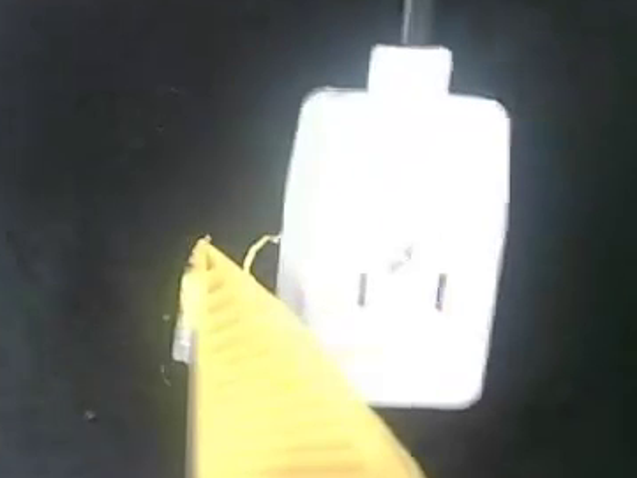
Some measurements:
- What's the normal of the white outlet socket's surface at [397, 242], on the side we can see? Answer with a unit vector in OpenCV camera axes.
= [0.24, 0.16, -0.96]
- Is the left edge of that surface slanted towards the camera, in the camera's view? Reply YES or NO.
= YES
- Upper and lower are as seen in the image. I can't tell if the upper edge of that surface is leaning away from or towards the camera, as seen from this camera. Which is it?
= towards
